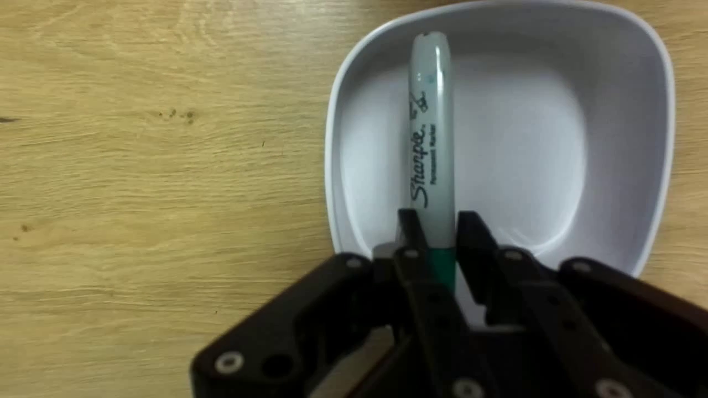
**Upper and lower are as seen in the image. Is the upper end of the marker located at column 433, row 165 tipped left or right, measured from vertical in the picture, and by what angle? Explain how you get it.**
Ends: upper column 425, row 32; lower column 441, row 291
Result: 4 deg left

